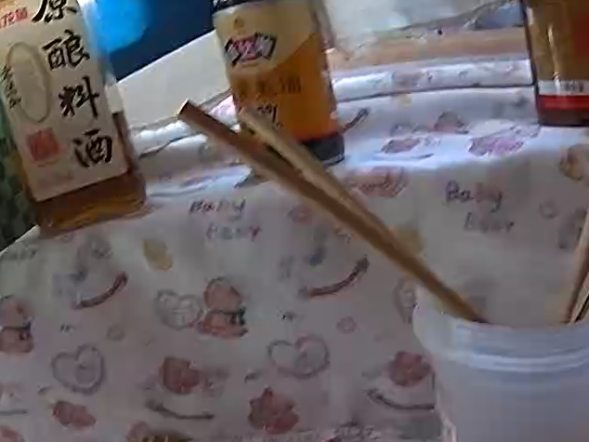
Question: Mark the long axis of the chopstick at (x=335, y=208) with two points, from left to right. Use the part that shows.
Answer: (x=182, y=106) and (x=482, y=319)

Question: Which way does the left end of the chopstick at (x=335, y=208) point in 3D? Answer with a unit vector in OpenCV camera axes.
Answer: [-0.80, -0.54, -0.27]

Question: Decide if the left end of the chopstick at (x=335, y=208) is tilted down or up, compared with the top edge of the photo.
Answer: up

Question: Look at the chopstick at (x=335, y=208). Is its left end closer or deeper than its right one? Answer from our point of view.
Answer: closer

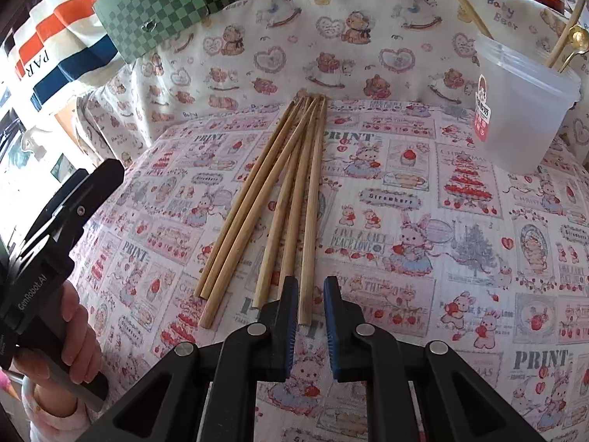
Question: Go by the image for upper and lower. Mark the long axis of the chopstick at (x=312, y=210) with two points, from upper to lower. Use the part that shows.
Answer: (x=322, y=96) and (x=302, y=324)

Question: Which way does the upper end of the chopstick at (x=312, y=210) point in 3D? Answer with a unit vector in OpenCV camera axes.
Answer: [0.11, -0.84, 0.52]

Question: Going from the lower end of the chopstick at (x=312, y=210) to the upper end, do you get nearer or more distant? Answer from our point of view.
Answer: more distant

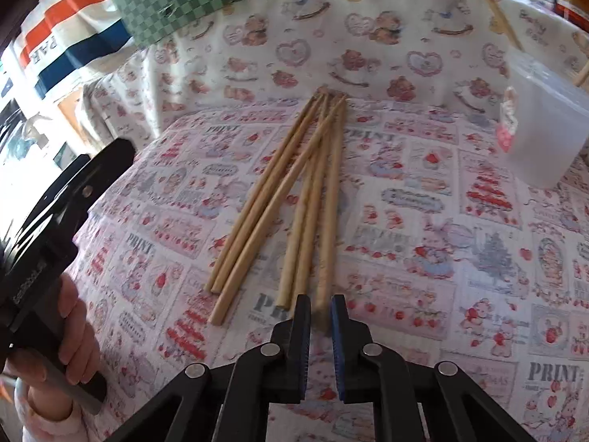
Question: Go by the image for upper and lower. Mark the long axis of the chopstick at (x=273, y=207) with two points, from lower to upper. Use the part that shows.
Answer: (x=213, y=324) and (x=343, y=96)

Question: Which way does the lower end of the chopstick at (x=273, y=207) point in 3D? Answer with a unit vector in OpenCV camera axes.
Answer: [-0.42, 0.81, -0.41]

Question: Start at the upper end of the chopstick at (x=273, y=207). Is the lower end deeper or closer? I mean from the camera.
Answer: closer

